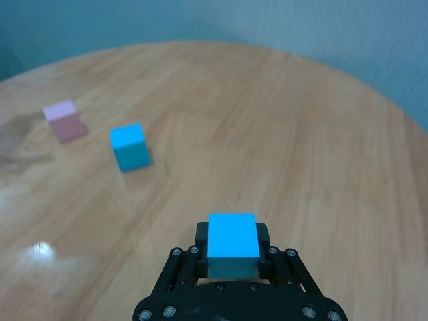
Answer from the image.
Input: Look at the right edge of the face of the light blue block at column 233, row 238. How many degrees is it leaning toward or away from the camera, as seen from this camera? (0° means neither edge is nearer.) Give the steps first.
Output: Normal (right, down, forward): (0.00, -0.76, -0.64)
Result: 4 degrees away
